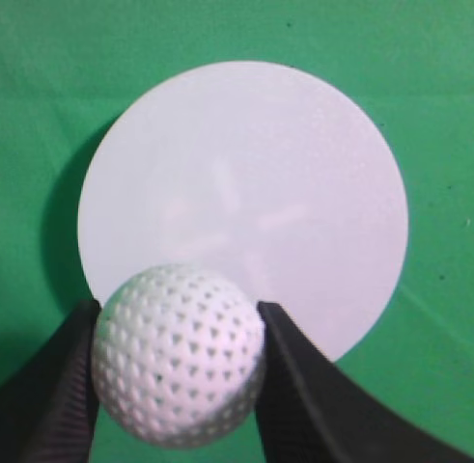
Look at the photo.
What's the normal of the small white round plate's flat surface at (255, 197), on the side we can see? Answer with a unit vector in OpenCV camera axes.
[0.08, 0.12, -0.99]
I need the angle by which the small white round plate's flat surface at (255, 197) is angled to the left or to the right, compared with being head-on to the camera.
7 degrees right.
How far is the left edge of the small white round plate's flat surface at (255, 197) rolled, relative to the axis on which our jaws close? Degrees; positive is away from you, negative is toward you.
3
